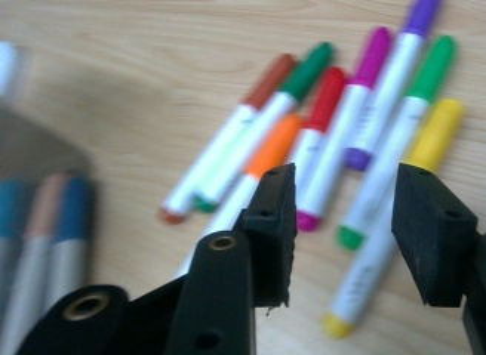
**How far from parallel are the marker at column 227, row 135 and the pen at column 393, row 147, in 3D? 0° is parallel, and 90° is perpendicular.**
8°

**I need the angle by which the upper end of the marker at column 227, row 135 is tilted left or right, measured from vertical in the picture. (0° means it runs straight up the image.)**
right by 38°

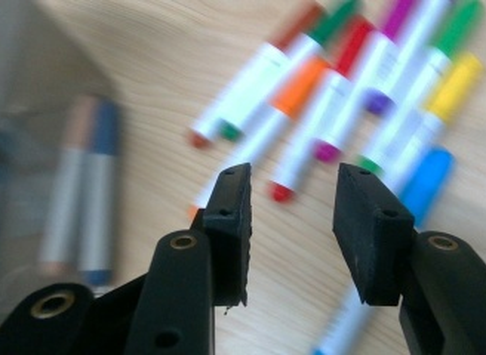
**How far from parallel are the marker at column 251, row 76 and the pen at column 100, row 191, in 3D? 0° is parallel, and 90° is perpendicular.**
50°

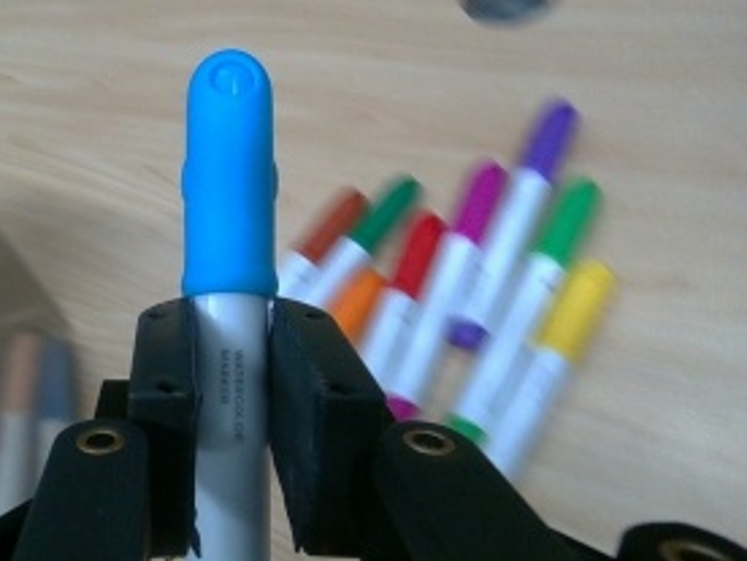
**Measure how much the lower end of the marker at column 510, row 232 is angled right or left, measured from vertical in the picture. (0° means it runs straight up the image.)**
left by 23°

